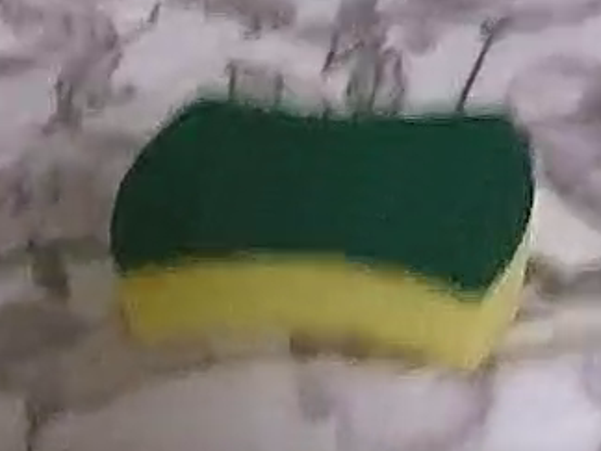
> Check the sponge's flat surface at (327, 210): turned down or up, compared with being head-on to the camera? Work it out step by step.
Normal (right, down, forward): [-0.07, -0.74, -0.66]
Result: Up.
